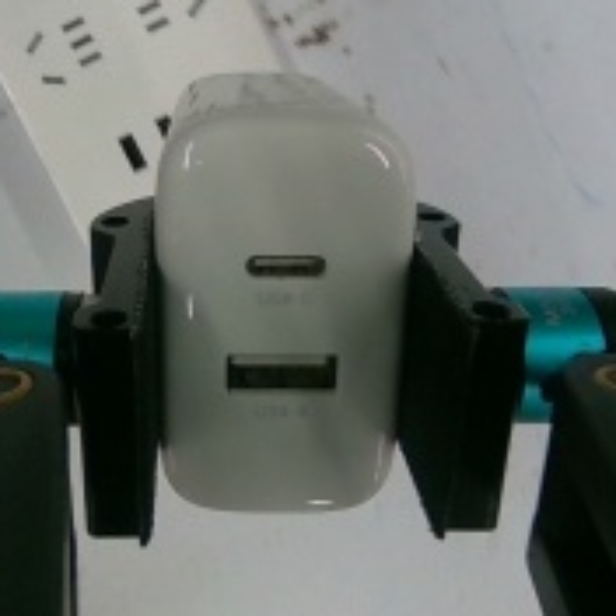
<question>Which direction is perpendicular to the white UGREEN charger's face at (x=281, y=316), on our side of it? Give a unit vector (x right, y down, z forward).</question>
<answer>x=0.14, y=0.36, z=-0.92</answer>
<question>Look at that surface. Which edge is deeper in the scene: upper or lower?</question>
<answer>The lower edge</answer>
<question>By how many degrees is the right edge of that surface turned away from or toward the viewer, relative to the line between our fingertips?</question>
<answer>1 degree toward the viewer</answer>
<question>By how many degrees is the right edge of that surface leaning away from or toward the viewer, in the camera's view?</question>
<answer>7 degrees away from the viewer</answer>
